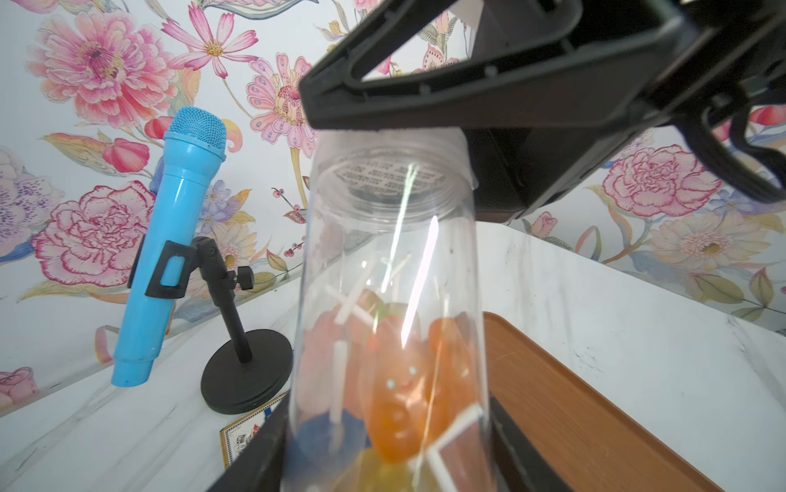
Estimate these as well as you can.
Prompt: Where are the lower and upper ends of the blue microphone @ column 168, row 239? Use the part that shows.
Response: column 128, row 386 and column 204, row 110

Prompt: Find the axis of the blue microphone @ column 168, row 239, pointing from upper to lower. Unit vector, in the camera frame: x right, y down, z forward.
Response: x=-0.22, y=0.97, z=-0.07

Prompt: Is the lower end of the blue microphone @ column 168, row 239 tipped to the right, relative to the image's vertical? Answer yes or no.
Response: no

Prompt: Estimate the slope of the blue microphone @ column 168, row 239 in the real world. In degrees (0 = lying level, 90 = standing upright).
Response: 52°

